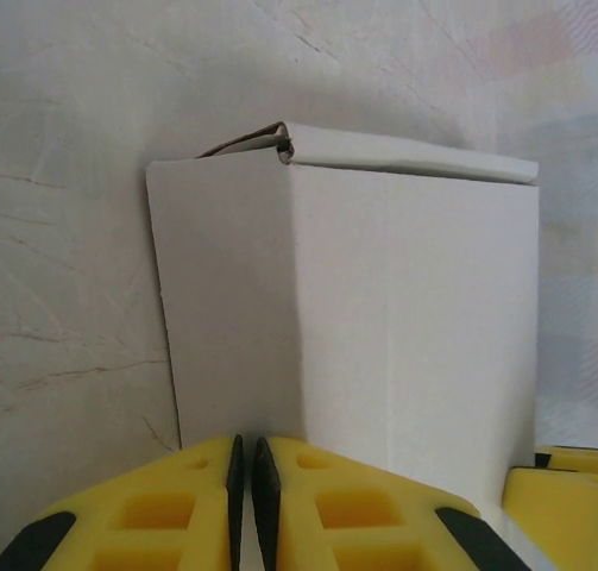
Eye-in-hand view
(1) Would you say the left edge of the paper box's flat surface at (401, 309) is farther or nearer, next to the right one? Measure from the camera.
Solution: Nearer.
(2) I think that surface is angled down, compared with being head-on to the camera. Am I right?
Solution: Yes.
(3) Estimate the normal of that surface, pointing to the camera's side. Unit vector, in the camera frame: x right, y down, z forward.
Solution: (0.73, 0.07, -0.68)
